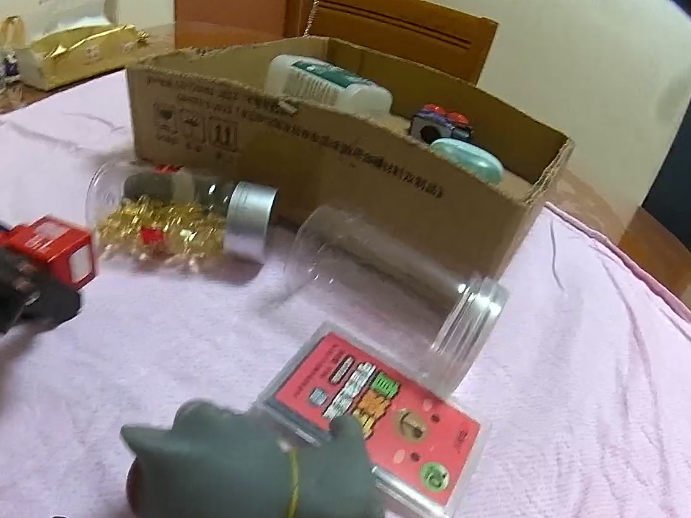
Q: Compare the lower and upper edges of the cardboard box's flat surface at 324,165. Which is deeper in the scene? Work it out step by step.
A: Normal (right, down, forward): x=-0.51, y=0.41, z=-0.76
Result: Lower.
